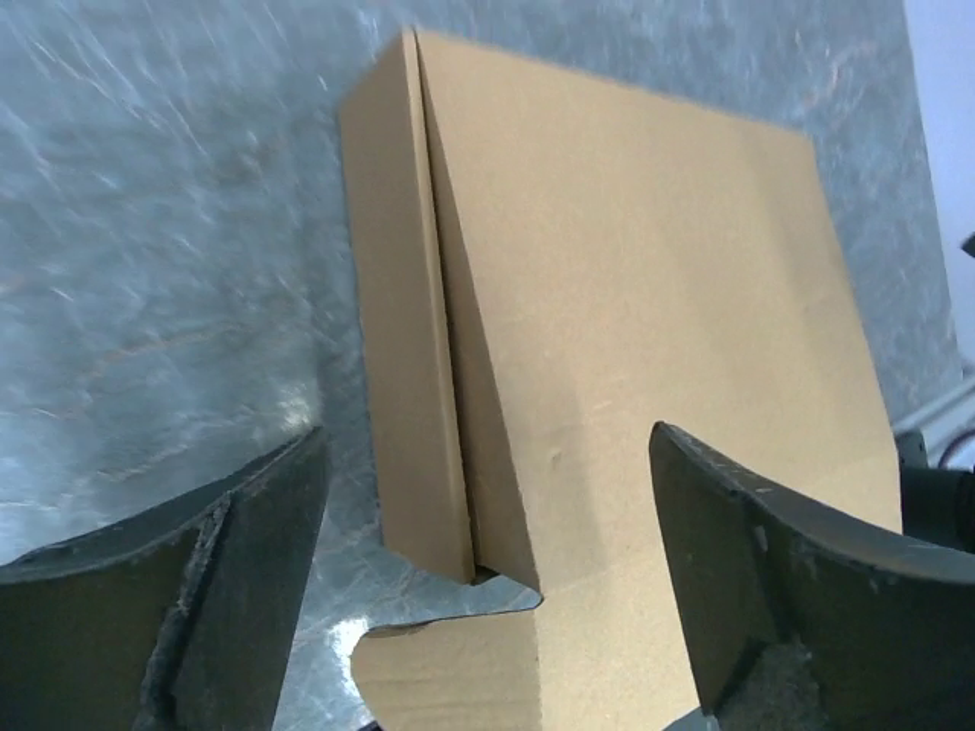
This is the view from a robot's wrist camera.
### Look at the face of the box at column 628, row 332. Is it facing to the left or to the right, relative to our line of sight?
right

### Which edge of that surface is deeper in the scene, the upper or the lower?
upper

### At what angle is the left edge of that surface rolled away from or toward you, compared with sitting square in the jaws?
34° toward

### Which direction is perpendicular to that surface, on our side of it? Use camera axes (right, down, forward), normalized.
(0.54, -0.22, -0.81)

